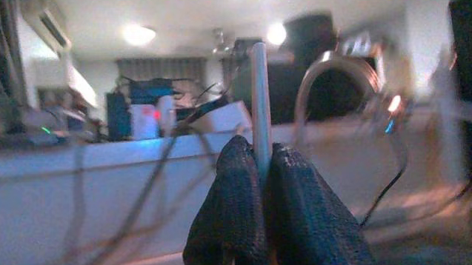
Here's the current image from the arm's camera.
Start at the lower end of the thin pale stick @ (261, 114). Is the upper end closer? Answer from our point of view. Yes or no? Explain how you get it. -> Ends: upper (257, 42); lower (264, 184)
Axis, lower to upper (right, down, forward): [0.00, -0.86, 0.51]
Result: no
